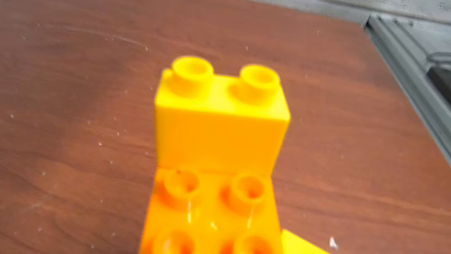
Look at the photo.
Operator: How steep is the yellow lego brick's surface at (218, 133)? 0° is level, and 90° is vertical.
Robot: 86°
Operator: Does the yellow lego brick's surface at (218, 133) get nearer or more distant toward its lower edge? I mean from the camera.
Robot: More distant
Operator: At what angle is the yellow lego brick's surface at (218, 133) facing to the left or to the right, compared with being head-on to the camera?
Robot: 3° to the left
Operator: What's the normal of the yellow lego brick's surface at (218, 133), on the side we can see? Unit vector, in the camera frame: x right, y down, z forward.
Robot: x=-0.02, y=0.56, z=-0.83
